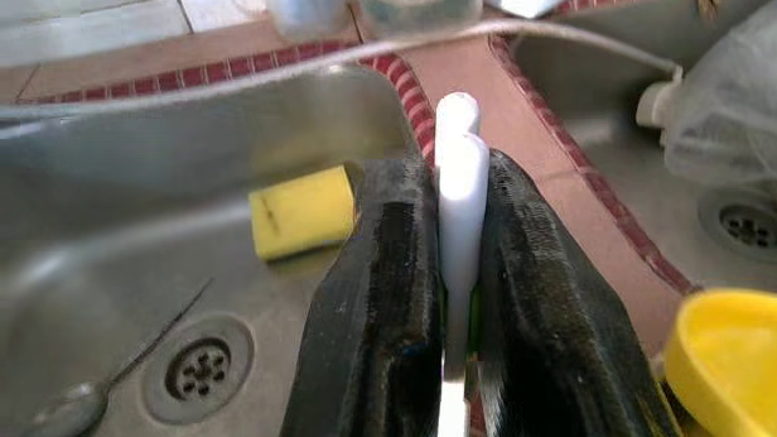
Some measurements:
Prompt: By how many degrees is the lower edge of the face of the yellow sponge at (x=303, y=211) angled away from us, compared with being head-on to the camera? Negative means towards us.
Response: -28

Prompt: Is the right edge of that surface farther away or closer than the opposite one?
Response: closer

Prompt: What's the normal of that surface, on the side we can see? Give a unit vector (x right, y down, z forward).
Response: [-0.12, -0.44, -0.89]

